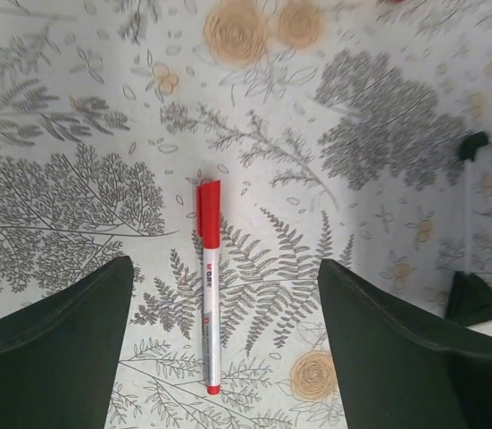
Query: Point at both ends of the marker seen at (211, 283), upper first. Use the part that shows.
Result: (209, 181) and (212, 394)
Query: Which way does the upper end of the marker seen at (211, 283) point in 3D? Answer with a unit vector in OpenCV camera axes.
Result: [0.00, -0.99, -0.15]
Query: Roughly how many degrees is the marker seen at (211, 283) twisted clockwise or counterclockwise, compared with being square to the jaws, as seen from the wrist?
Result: Counterclockwise by 1°
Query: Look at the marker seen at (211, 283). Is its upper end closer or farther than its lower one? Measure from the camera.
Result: Closer
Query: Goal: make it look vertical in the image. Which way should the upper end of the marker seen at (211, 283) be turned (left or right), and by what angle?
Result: Turn it right by 1°
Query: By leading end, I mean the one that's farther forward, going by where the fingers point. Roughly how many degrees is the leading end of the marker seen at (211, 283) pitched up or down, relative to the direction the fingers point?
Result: Up by 49°
